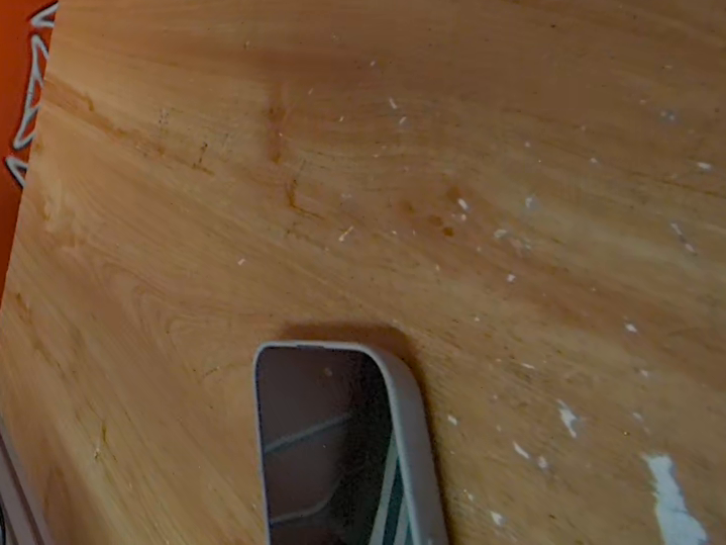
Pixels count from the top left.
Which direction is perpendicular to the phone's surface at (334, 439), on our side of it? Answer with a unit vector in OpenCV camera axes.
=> (-0.76, -0.08, -0.64)
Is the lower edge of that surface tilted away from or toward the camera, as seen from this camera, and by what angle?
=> Toward by 3 deg.
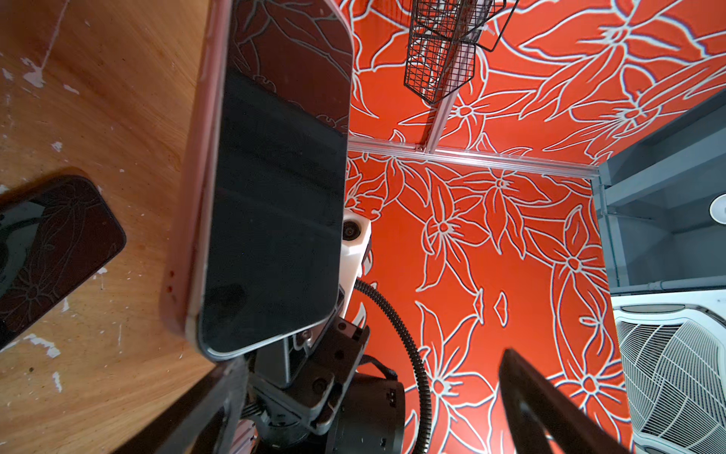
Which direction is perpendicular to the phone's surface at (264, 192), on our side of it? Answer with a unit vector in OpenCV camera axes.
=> (0.83, 0.05, -0.56)
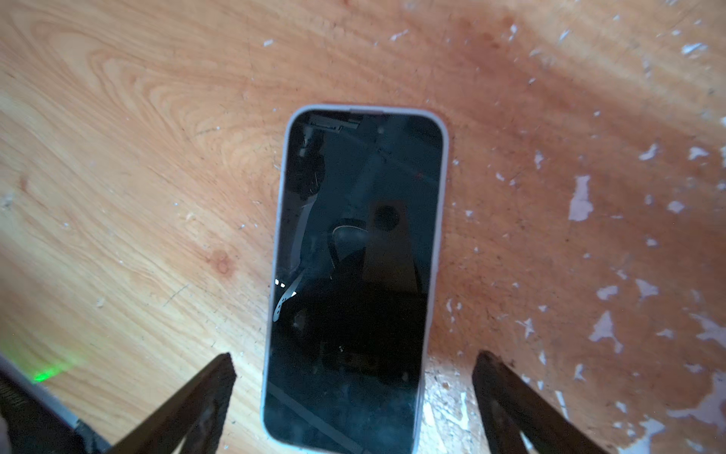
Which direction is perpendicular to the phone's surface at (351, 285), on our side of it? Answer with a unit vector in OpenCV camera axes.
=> (-0.09, 0.03, -1.00)
